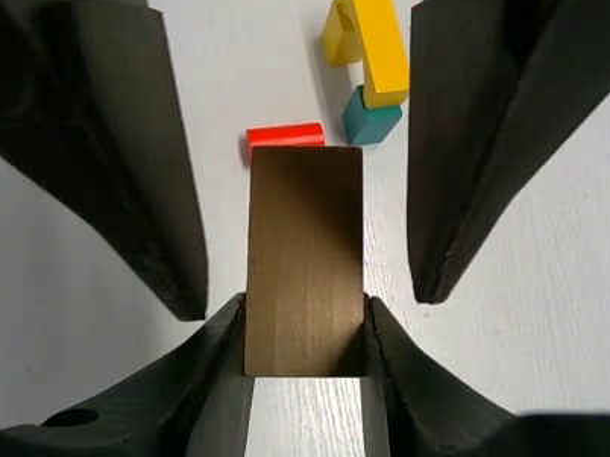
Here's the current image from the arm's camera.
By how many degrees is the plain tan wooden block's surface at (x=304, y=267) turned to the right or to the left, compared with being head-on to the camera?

To the right by 2°

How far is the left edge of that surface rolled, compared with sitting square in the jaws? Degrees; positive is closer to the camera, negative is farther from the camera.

5

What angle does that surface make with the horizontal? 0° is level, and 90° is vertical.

6°

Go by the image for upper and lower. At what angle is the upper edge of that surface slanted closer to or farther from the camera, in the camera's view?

Farther from the camera by 10°

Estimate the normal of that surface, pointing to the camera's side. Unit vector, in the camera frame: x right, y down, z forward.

[0.04, -0.24, -0.97]

